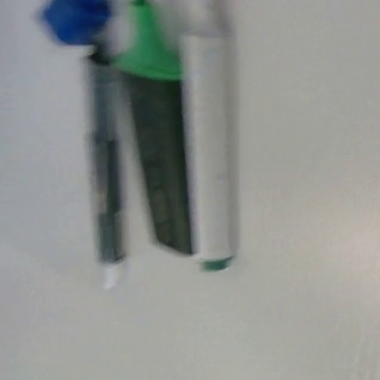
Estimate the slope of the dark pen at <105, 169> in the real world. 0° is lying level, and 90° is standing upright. 0 deg
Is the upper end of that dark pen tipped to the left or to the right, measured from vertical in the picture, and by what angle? 3 deg to the left
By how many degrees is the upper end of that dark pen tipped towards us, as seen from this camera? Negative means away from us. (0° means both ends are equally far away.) 30
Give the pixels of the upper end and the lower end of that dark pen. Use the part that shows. <99, 43> and <111, 287>
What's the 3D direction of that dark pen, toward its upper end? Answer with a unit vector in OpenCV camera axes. x=0.07, y=-0.87, z=-0.50
